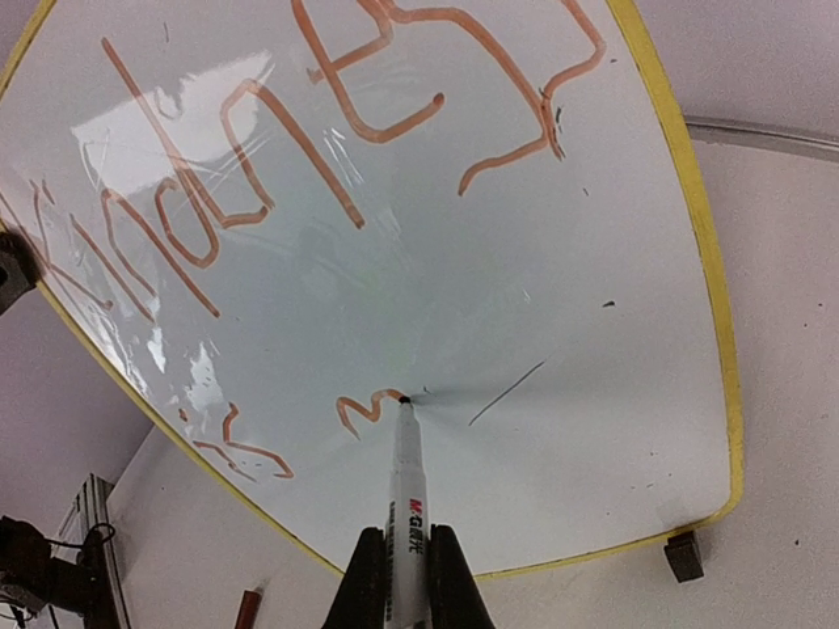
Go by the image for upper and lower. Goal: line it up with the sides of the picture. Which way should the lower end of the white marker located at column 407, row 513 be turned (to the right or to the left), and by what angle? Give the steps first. Ends: lower column 406, row 628; upper column 408, row 397
Result: Turn it right by 1°
